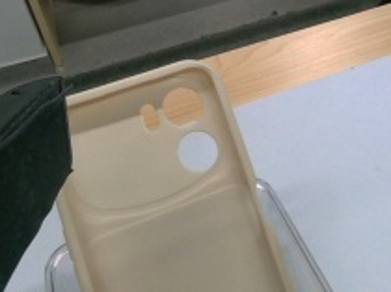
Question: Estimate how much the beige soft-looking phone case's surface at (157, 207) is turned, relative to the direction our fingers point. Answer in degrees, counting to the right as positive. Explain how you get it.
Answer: Normal (right, down, forward): (0.09, -0.03, -1.00)
Fingers: (0.03, -0.48, 0.88)
Result: 8

